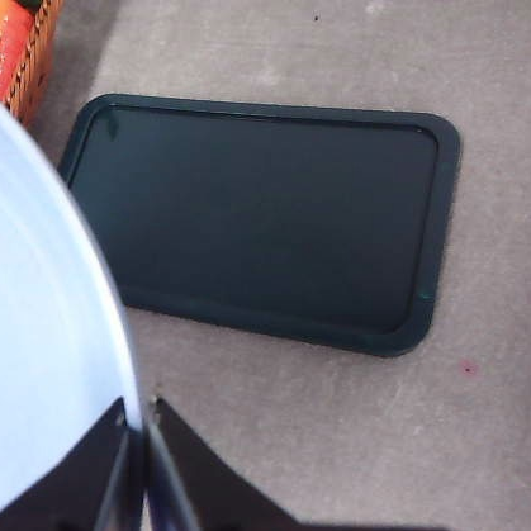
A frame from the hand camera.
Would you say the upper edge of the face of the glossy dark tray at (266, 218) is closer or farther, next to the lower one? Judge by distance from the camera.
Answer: Farther.
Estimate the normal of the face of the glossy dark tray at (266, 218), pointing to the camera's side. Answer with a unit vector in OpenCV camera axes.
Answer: (-0.07, -0.39, -0.92)
